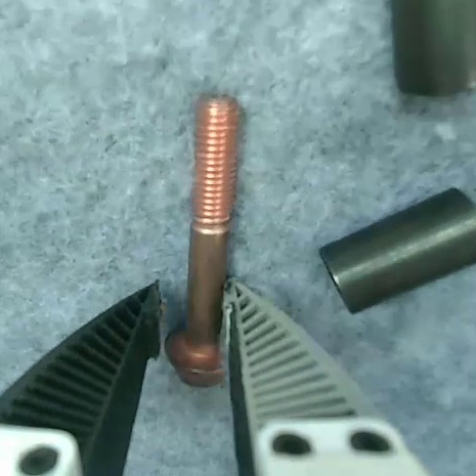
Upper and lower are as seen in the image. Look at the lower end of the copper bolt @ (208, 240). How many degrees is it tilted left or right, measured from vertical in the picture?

Left by 5 degrees.

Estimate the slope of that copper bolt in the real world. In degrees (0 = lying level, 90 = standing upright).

2 degrees.

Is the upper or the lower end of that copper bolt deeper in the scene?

The lower end.

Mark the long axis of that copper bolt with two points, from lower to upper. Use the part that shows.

(194, 385) and (221, 96)

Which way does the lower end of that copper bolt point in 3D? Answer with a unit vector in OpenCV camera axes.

[-0.11, 0.89, 0.45]

